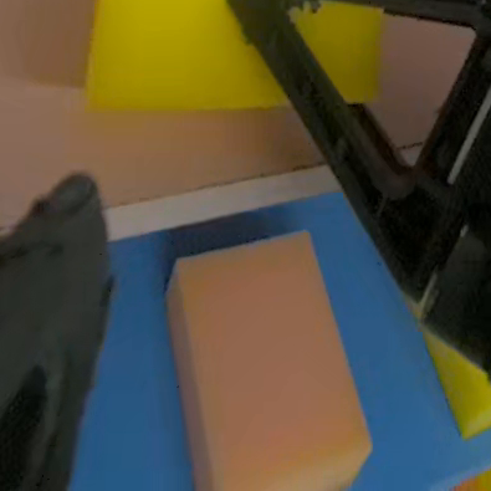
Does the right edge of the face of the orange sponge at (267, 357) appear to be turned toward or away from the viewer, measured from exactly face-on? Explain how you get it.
Normal (right, down, forward): x=0.20, y=-0.52, z=-0.83
Result: away from the viewer

